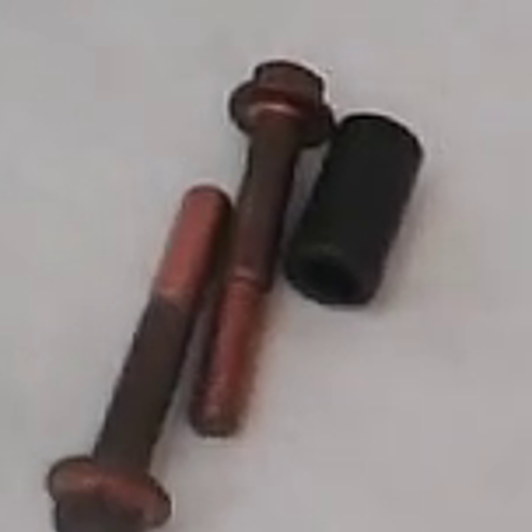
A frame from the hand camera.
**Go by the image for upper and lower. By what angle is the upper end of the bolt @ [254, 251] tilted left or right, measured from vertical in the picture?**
Right by 11 deg

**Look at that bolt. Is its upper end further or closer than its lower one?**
Further

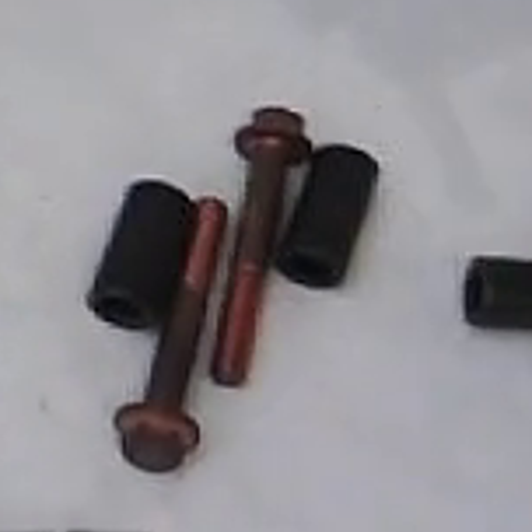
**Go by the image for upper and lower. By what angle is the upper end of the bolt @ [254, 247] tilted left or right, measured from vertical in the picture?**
Right by 11 deg

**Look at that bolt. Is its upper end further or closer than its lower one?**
Further

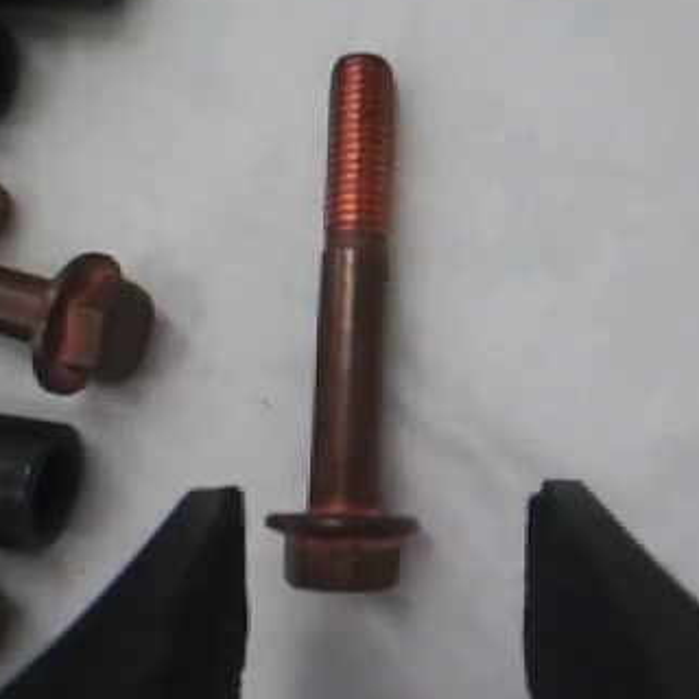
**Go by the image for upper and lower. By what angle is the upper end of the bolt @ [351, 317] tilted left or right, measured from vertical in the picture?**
Right by 2 deg

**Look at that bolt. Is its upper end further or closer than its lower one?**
Further

